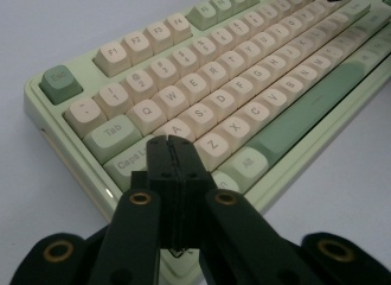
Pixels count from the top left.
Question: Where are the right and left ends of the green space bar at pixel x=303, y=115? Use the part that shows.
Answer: x=359, y=63 and x=258, y=157

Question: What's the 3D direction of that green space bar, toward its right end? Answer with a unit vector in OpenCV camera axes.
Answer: (0.66, -0.51, 0.54)

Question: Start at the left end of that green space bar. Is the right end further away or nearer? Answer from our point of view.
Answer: Further away.

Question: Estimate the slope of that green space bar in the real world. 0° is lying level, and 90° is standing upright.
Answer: 1°.

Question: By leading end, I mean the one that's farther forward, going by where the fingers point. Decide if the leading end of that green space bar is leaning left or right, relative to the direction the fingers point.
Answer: Right.

